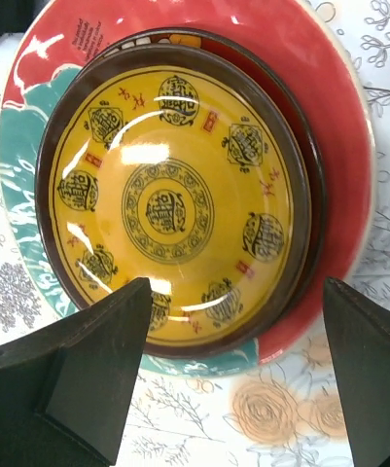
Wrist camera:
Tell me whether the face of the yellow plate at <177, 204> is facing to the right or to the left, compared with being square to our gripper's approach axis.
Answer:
To the left
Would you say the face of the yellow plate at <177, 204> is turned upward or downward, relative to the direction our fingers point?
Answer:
Upward
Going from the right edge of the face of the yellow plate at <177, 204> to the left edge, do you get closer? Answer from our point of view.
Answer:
No
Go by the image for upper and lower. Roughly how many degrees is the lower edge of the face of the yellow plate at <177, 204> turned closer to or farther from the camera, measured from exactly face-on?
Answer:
8° farther from the camera
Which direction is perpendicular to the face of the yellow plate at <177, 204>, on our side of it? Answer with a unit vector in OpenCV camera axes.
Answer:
(-0.46, 0.18, -0.87)
